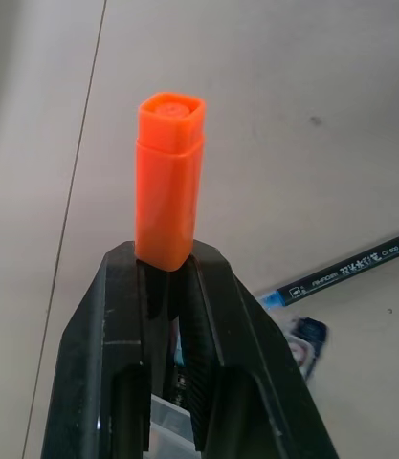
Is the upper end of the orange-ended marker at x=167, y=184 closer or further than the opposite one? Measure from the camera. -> closer
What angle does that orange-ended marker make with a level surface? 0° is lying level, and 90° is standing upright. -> 42 degrees
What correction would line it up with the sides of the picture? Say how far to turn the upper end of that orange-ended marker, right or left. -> turn it left by 5 degrees
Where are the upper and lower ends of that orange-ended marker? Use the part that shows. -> x=175, y=93 and x=159, y=270
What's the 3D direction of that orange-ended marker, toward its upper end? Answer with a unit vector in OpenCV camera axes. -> (0.12, -0.88, -0.47)
